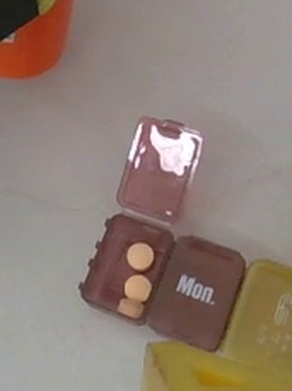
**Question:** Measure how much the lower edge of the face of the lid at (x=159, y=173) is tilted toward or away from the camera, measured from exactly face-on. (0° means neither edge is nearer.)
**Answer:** Away from the camera by 3°

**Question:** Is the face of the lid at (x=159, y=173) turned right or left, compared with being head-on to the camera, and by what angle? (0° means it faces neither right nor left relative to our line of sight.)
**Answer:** Left by 12°

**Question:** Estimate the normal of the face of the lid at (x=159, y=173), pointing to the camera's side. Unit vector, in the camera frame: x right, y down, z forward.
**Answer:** [-0.23, 0.09, -0.97]

